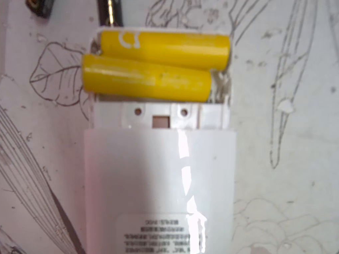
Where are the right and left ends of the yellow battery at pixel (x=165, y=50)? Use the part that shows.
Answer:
(x=228, y=58) and (x=100, y=42)
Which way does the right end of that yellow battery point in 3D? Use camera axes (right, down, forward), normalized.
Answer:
(0.99, 0.10, 0.09)
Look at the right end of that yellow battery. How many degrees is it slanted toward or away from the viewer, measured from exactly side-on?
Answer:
Away by 3°.
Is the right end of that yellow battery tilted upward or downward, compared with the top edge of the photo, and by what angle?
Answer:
Down by 7°.
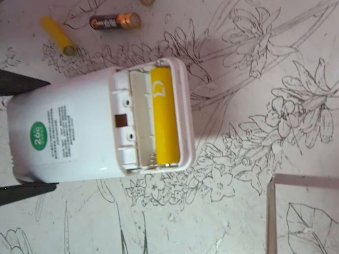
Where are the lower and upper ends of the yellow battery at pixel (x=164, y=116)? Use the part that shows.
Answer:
(x=168, y=164) and (x=159, y=67)
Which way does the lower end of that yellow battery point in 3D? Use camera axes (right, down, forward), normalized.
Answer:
(0.09, 0.99, -0.07)
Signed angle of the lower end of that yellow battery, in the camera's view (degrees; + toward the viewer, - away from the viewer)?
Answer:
6
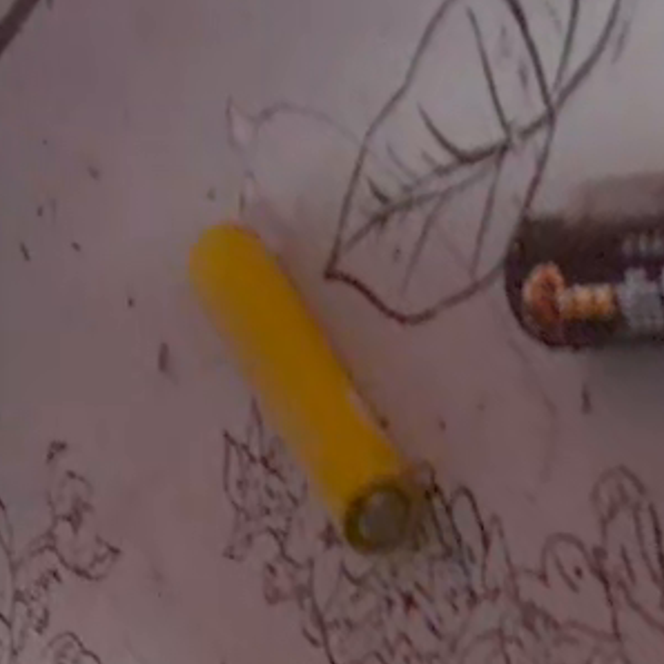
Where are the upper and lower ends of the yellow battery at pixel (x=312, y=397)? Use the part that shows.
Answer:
(x=206, y=231) and (x=406, y=548)
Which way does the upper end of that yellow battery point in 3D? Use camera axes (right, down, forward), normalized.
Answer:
(-0.39, -0.53, 0.75)
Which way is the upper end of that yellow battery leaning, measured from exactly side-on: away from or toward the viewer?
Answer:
Away.
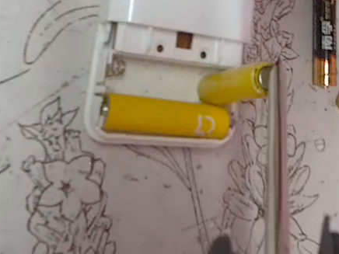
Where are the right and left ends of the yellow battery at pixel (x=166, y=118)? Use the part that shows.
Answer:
(x=230, y=125) and (x=100, y=111)
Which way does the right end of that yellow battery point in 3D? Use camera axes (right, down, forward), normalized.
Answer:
(0.92, 0.11, 0.38)
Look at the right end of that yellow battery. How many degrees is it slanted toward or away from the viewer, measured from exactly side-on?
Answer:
Away by 22°.
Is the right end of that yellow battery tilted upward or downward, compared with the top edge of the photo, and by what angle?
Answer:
Down by 6°.
